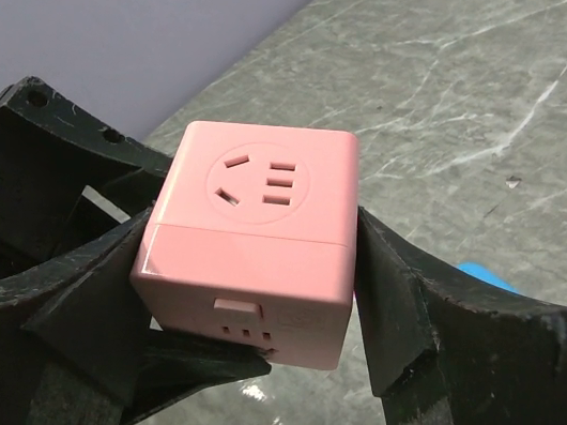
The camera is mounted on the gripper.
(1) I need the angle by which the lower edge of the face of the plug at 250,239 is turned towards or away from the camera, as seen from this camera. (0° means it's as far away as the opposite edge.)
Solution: 29 degrees towards
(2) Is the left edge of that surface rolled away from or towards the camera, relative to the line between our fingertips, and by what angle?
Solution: 2 degrees away
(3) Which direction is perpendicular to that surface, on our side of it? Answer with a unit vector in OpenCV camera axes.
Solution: (-0.03, -0.54, -0.84)
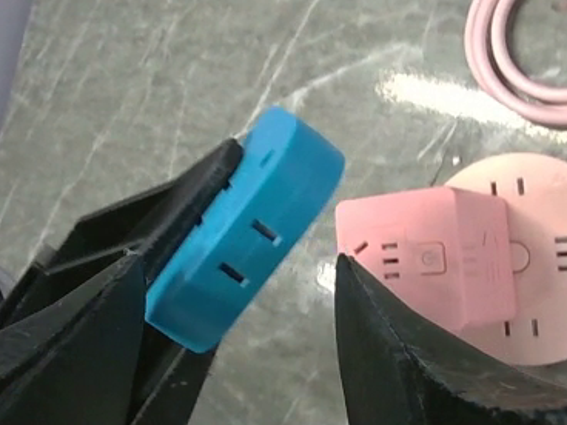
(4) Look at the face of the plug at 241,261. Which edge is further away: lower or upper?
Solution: Lower
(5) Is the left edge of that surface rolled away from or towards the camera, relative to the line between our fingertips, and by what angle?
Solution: 5 degrees towards
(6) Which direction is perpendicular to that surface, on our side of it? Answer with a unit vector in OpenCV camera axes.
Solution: (0.11, 0.32, -0.94)
